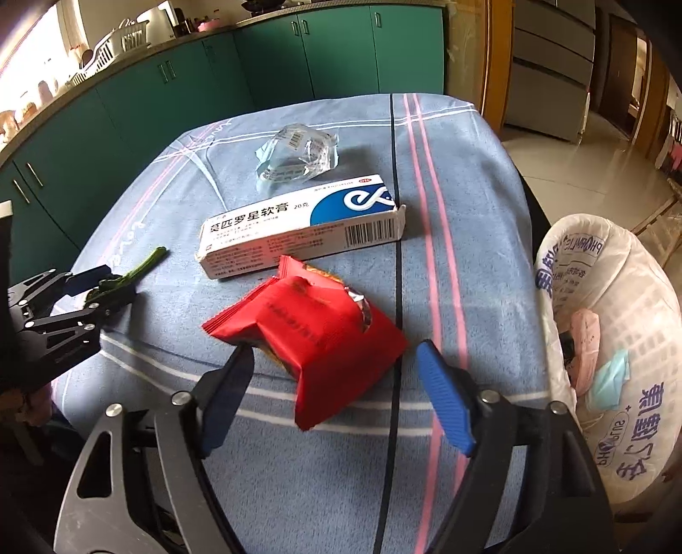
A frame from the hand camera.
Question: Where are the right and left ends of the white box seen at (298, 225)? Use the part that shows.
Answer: (403, 203) and (195, 254)

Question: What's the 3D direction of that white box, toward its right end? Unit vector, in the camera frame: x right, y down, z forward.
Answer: (0.97, -0.23, 0.06)

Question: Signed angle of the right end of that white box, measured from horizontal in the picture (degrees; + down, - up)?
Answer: -14

